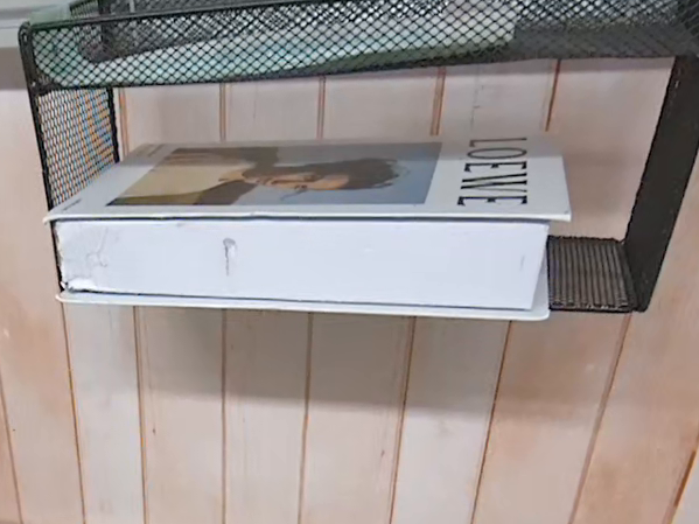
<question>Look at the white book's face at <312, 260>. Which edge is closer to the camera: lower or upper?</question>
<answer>upper</answer>
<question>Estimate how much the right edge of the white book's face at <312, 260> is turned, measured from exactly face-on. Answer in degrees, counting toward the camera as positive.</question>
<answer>9</answer>
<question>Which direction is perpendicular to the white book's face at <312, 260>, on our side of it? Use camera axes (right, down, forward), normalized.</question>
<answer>[-0.12, 0.27, -0.96]</answer>
